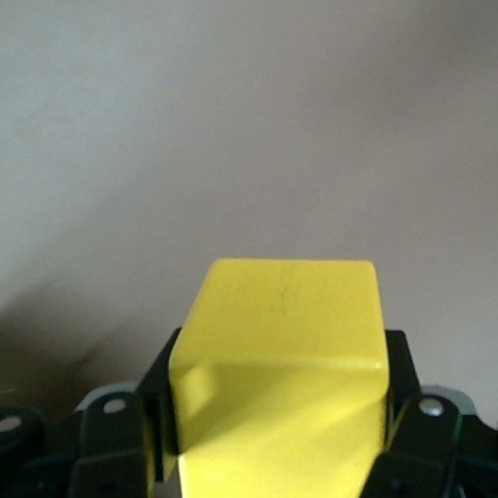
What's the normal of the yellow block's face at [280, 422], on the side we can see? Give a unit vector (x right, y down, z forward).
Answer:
[-0.17, 0.39, -0.91]
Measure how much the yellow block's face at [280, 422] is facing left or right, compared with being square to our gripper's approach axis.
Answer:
2° left
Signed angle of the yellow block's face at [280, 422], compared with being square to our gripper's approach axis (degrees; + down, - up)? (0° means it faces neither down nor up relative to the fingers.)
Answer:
7
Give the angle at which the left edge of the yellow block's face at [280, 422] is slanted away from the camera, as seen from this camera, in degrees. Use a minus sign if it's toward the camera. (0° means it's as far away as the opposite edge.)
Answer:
8
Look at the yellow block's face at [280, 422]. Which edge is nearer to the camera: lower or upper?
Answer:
Upper
